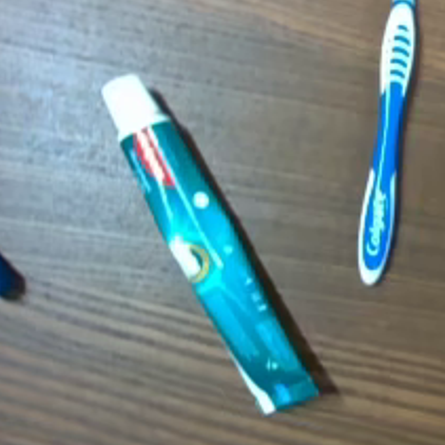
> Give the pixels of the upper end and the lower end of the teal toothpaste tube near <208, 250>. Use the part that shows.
<119, 78> and <292, 409>
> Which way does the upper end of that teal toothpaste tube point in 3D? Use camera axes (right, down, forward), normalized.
[-0.44, -0.89, 0.12]
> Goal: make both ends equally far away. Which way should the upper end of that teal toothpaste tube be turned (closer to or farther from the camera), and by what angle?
Turn it 6 degrees closer to the camera.
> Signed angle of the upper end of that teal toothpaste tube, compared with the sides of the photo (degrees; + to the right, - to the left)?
-28
